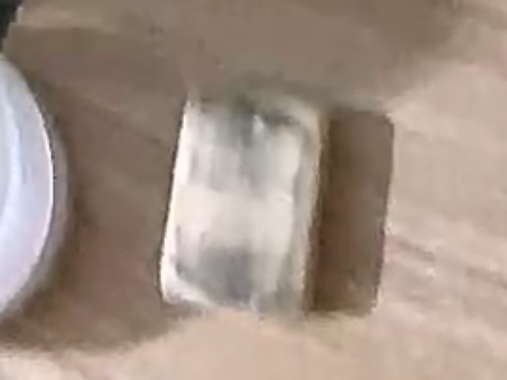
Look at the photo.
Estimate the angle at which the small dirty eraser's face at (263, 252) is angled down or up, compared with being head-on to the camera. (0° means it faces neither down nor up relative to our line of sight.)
8 deg up.
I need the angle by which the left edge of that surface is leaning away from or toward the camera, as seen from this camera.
6 deg away from the camera.
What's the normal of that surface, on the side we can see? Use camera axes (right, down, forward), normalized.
[-0.11, -0.19, -0.98]
